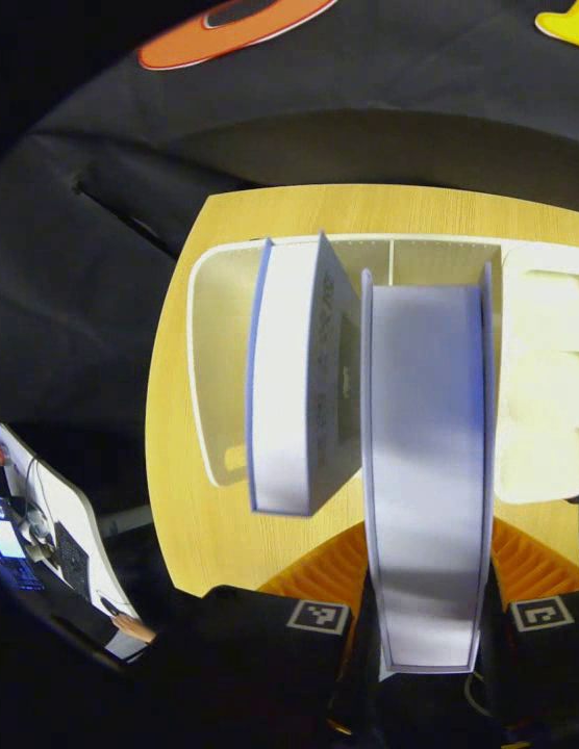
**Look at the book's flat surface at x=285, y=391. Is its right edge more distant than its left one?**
no

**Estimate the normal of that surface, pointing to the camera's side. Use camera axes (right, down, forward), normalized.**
x=-0.32, y=-0.14, z=-0.94

